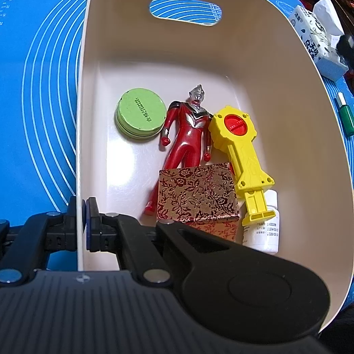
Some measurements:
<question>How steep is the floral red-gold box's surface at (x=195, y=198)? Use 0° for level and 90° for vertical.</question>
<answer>18°</answer>
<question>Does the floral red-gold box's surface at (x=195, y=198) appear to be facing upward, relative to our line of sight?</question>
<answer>yes</answer>
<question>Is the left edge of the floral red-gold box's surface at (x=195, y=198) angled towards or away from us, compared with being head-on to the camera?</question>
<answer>towards us</answer>
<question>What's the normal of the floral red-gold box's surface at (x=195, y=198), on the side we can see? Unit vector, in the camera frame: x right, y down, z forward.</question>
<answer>x=0.11, y=-0.45, z=-0.88</answer>
